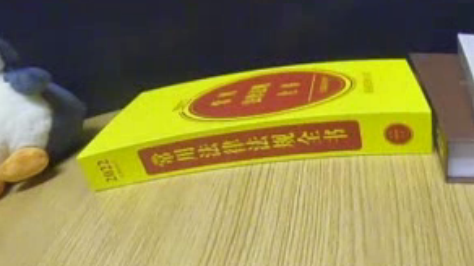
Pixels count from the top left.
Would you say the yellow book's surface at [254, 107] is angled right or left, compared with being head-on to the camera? Left
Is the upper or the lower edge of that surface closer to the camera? The lower edge
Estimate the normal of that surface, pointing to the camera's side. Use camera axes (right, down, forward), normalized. x=-0.24, y=-0.89, z=-0.38
